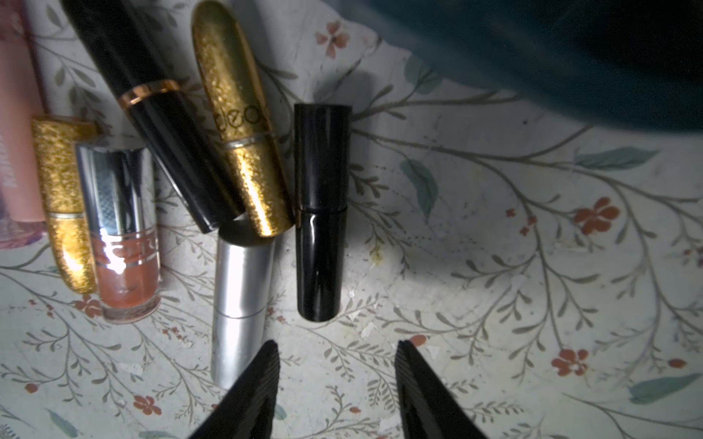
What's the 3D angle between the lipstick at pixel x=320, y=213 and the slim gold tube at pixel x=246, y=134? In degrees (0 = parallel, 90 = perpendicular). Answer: 15 degrees.
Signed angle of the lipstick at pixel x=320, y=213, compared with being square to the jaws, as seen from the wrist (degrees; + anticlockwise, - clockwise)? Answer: -3
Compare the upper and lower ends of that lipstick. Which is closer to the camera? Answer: Upper.
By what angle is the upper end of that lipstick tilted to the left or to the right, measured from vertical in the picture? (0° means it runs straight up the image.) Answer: 1 degree right.
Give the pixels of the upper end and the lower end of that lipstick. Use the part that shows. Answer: x=323, y=104 and x=317, y=321
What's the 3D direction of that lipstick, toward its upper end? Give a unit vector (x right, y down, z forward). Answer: (0.07, -0.93, -0.36)
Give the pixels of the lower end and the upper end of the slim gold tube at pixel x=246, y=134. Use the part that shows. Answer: x=276, y=235 and x=206, y=0
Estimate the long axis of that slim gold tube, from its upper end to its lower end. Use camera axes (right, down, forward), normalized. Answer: (0.20, 0.92, 0.33)
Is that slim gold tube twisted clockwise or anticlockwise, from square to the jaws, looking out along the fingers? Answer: Anticlockwise.
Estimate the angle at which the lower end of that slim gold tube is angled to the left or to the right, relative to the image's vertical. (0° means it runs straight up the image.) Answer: 17 degrees right.
